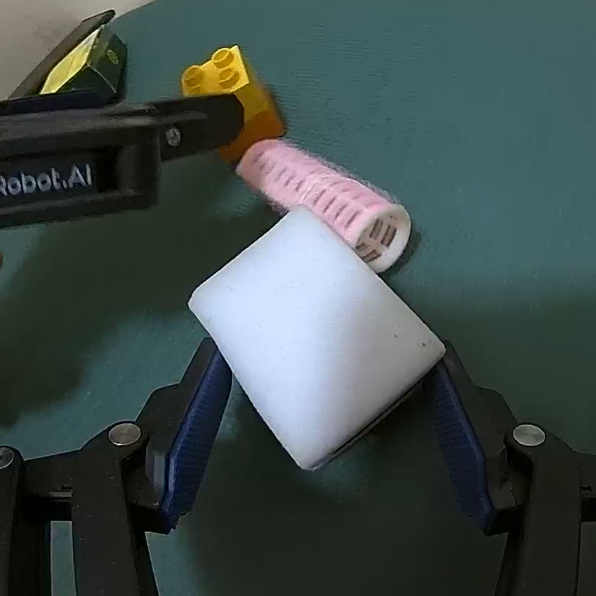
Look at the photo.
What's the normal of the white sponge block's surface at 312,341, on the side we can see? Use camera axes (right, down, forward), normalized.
[-0.24, -0.33, -0.91]

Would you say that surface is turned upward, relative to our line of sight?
yes

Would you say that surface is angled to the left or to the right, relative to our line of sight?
to the left

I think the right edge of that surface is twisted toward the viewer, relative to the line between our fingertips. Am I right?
yes

